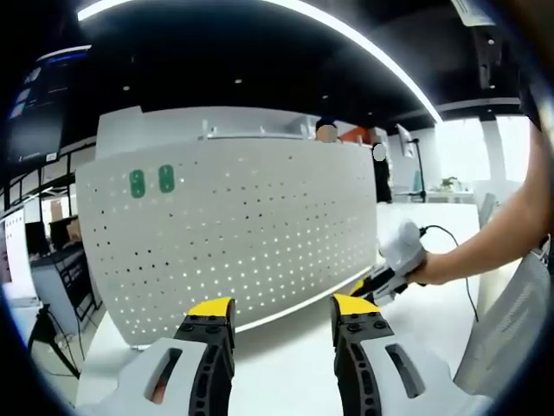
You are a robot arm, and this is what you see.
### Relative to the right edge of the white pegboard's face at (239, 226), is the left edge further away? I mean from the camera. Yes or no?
No

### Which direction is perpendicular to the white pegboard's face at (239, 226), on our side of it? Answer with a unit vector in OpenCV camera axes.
[0.46, 0.03, -0.89]

